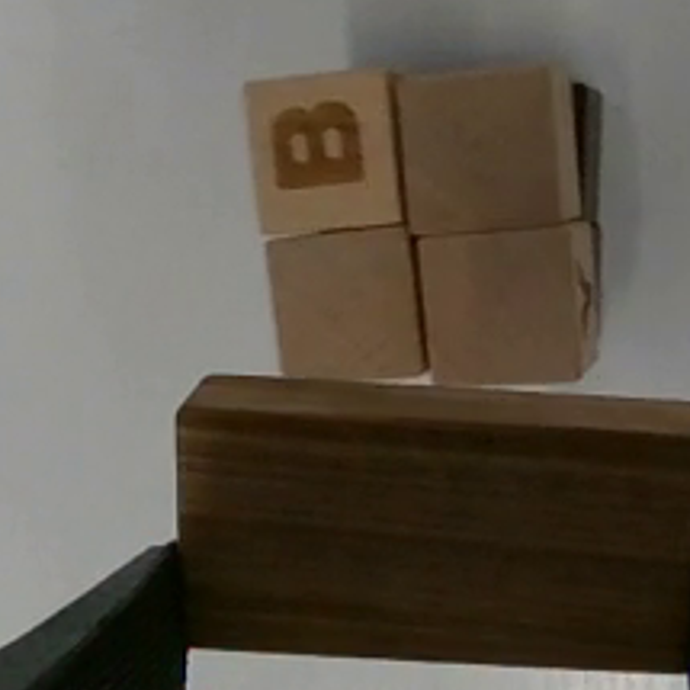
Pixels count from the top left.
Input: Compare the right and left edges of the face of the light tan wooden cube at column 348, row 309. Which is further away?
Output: The left edge
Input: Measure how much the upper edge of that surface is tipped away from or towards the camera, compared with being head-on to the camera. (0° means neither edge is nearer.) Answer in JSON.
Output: {"direction": "towards", "degrees": 8}
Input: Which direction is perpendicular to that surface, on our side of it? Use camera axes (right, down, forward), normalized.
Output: (-0.32, 0.16, -0.93)
